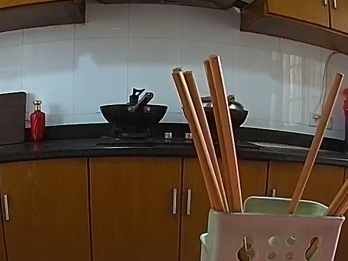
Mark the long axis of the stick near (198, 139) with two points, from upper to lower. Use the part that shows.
(176, 68) and (219, 211)

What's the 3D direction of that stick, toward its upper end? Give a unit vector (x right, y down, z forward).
[-0.29, -0.90, -0.33]

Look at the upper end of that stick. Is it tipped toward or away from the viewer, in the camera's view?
Toward.

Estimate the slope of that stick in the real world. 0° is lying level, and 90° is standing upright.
63°.

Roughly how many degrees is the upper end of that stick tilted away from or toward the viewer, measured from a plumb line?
22° toward.

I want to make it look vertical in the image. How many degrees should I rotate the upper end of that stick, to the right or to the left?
Turn it 17° right.

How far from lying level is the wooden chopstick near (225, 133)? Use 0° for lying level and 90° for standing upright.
58°.

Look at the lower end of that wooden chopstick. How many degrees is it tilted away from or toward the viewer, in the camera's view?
31° away.

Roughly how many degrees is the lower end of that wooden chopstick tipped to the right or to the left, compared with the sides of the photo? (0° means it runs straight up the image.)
10° right.

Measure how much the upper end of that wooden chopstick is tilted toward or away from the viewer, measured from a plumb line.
30° toward.

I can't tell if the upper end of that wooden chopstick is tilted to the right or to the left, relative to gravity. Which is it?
Left.

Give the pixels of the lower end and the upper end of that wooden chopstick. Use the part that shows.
(237, 212) and (209, 55)

